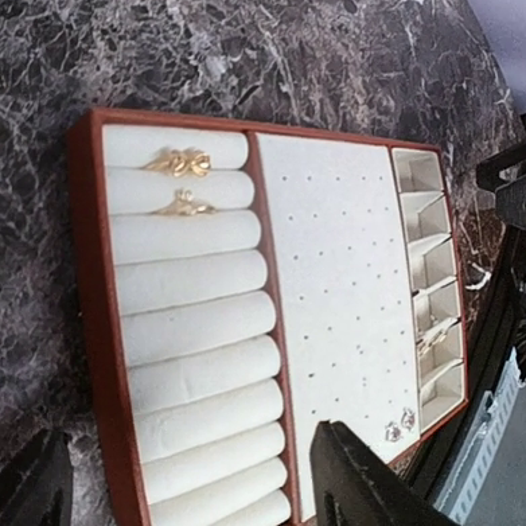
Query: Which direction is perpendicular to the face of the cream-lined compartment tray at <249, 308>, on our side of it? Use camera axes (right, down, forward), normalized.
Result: x=0.66, y=-0.08, z=-0.75
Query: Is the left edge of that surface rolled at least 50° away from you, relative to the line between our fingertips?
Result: no
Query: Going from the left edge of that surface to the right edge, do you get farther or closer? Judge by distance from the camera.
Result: farther
